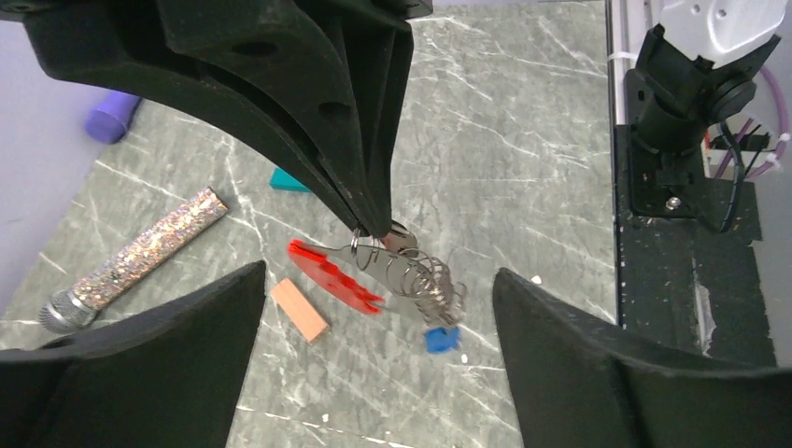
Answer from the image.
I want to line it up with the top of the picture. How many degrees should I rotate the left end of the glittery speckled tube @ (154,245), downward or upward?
turn it 37° up
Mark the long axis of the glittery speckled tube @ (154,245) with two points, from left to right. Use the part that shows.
(80,302) and (218,197)
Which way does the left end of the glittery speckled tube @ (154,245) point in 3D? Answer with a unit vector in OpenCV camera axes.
[-0.73, 0.64, -0.23]
